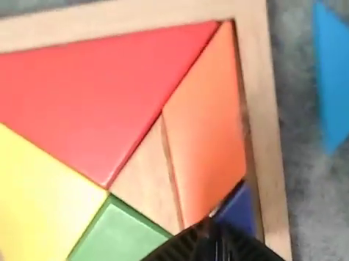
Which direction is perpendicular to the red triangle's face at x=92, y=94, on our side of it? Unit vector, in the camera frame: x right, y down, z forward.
x=-0.24, y=0.19, z=-0.95
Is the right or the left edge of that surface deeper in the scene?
Left
